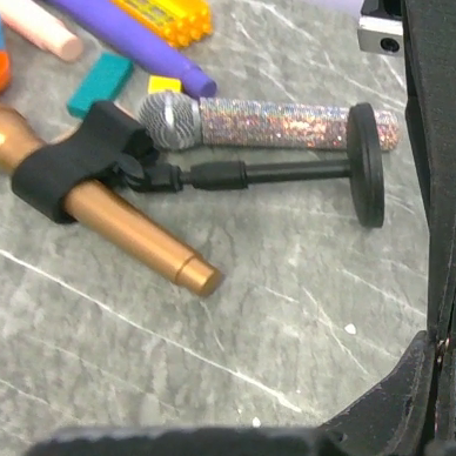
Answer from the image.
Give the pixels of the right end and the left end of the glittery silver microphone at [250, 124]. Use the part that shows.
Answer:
[348, 128] and [139, 120]
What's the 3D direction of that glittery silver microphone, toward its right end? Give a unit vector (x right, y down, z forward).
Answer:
[0.99, -0.08, 0.07]
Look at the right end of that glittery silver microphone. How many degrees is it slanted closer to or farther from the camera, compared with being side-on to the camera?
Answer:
farther from the camera by 7°
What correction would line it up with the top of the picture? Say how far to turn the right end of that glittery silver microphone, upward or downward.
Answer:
turn it upward by 2°
